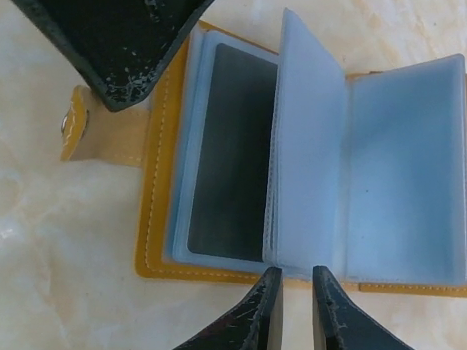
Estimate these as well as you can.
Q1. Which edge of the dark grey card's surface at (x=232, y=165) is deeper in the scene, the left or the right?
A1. The right edge

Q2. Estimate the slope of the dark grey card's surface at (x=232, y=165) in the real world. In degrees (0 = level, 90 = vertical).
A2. 1°

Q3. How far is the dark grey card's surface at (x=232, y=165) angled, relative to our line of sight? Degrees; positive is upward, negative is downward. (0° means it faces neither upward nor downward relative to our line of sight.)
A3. 12

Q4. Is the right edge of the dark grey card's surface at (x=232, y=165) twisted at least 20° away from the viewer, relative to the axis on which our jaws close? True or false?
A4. True

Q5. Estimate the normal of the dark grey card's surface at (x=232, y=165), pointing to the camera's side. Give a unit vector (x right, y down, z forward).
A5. [0.44, -0.17, -0.88]

